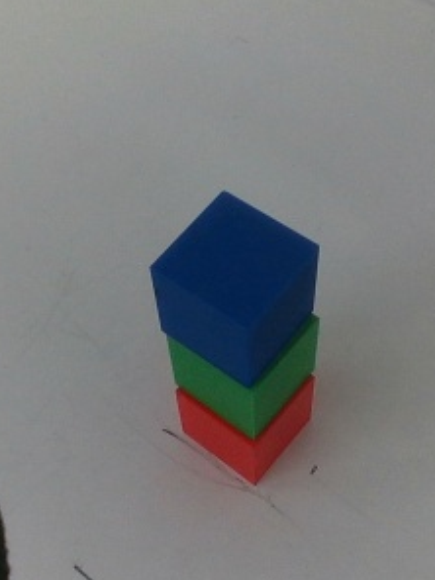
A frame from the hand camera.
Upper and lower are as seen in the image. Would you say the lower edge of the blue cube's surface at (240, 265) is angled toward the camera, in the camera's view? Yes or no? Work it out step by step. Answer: Normal (right, down, forward): [-0.04, -0.49, -0.87]
Result: yes
